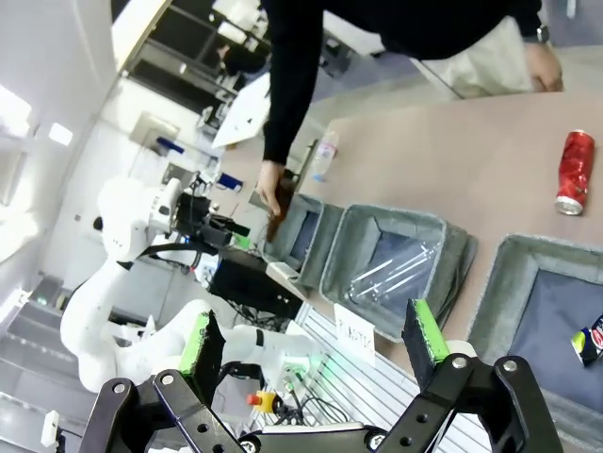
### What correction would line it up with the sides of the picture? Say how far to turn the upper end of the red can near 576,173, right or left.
Turn it left by 9°

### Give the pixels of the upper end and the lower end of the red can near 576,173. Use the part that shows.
581,130 and 567,215

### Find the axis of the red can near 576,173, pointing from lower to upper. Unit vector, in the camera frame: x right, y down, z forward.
x=0.38, y=-0.93, z=0.03

